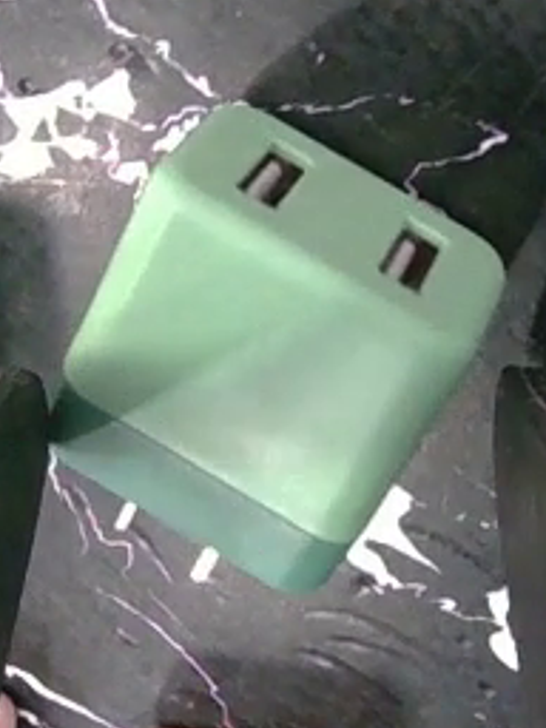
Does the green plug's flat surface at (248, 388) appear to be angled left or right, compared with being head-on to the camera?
left
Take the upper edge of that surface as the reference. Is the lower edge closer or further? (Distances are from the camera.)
further
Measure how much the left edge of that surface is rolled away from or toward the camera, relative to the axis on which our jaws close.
19° away
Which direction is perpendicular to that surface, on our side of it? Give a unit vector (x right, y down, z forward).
x=-0.35, y=0.47, z=-0.81
